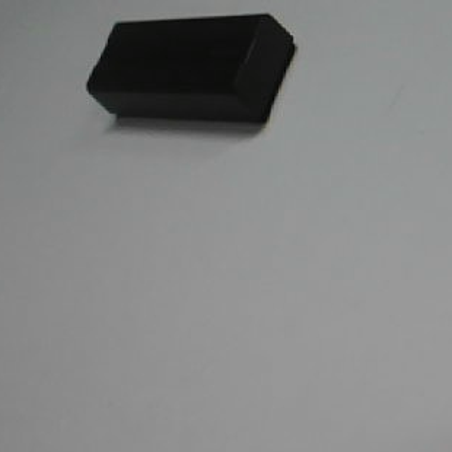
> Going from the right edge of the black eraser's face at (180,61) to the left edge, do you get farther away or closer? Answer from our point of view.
farther away
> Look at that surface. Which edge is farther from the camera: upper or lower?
upper
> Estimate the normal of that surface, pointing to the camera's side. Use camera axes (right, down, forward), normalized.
[-0.60, -0.42, -0.68]
